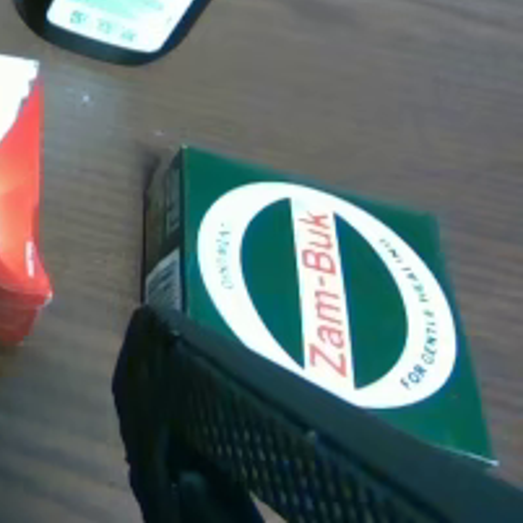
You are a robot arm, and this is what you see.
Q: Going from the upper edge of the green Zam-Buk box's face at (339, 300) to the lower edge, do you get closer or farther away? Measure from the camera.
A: Closer
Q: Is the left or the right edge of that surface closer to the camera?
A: The left edge
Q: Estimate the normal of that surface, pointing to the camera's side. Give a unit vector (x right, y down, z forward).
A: (0.47, -0.46, -0.75)
